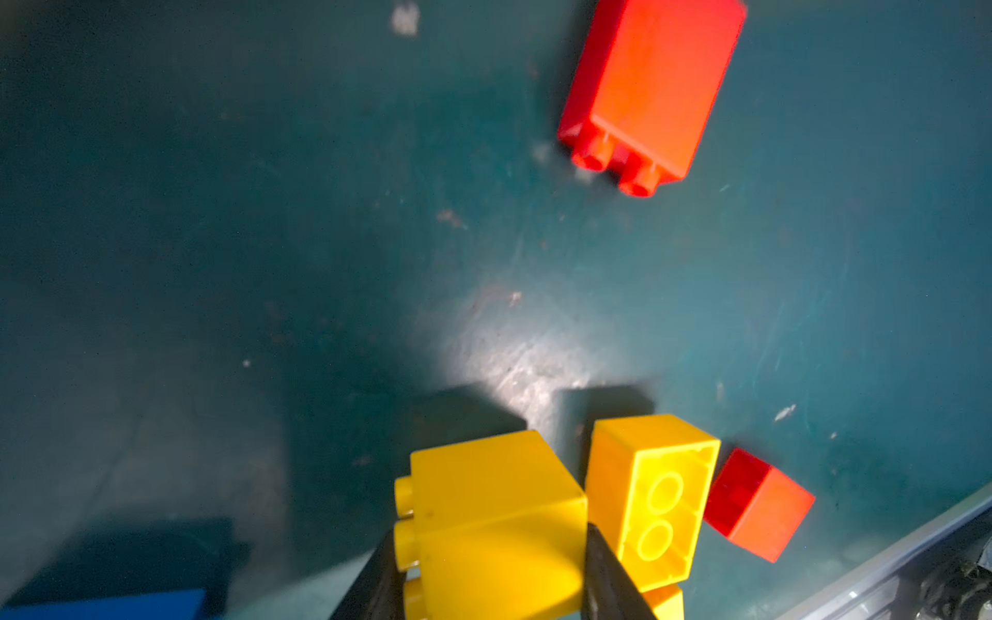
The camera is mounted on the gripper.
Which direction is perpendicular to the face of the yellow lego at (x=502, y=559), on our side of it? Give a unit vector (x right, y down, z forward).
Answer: (0.23, 0.10, -0.97)
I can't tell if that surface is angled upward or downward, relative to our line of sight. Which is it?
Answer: Downward
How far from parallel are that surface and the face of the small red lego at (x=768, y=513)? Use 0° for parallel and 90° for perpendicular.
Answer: 6°
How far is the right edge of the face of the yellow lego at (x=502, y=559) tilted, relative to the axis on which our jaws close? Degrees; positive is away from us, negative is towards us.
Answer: 11
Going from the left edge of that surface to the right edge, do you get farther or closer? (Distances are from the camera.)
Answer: Farther
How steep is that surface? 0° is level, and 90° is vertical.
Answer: 8°
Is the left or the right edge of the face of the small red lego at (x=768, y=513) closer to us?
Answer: The left edge
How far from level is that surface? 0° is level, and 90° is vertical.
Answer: 2°
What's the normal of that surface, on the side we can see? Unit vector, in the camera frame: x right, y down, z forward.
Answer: (0.29, 0.17, -0.94)
